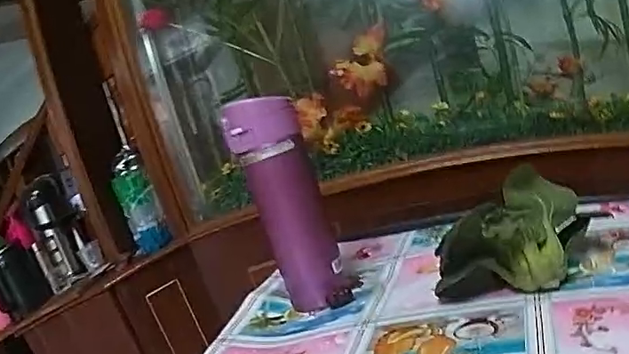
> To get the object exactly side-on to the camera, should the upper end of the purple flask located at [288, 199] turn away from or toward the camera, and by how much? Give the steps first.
Ends: upper [250, 94]; lower [328, 306]
Axis, lower to upper (right, down, forward): x=-0.33, y=-0.93, z=-0.13
Result: Turn it 9° away from the camera
